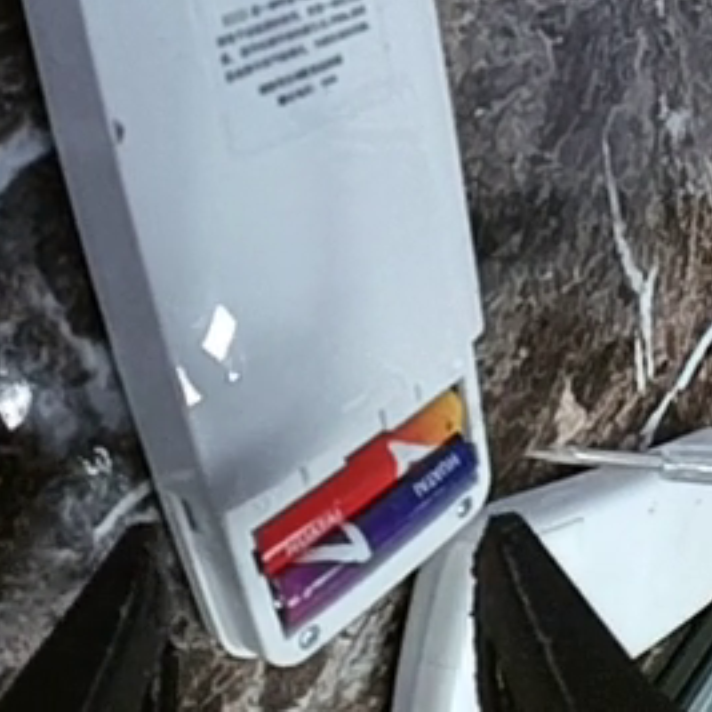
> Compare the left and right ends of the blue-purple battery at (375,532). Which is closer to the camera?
Left
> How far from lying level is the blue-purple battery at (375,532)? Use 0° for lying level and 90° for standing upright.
1°
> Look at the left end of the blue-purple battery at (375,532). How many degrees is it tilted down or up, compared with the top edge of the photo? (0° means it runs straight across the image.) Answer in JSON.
{"direction": "down", "degrees": 39}
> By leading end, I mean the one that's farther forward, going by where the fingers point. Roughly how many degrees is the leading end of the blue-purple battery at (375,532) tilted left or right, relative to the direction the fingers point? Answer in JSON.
{"direction": "right", "degrees": 46}
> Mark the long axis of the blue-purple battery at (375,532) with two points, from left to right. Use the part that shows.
(274,611) and (473,449)
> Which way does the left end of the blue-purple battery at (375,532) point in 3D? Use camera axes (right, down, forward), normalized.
x=-0.69, y=0.48, z=-0.55
